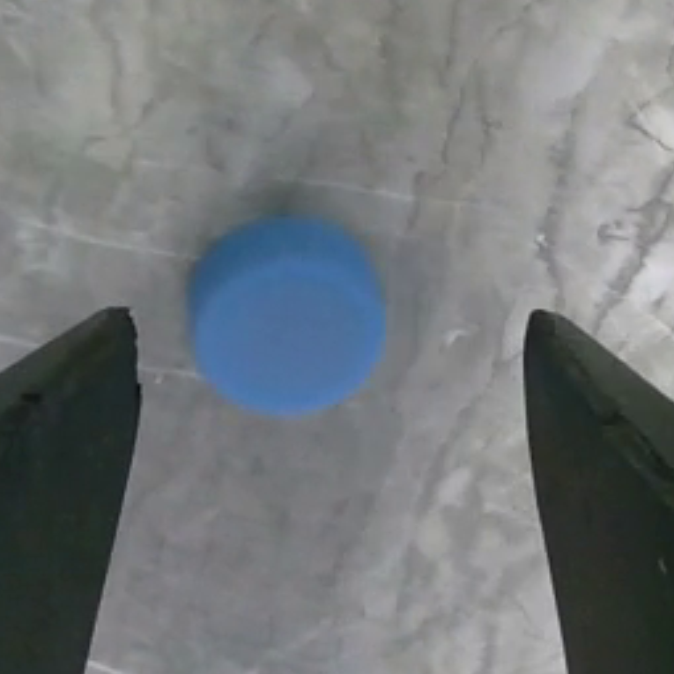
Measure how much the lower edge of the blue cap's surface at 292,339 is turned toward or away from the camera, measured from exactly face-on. away by 32°
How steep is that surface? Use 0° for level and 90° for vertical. 3°
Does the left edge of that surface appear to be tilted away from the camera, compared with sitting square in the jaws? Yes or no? no
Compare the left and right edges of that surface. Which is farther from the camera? right
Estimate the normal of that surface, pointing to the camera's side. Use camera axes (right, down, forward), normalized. (0.16, 0.52, -0.84)
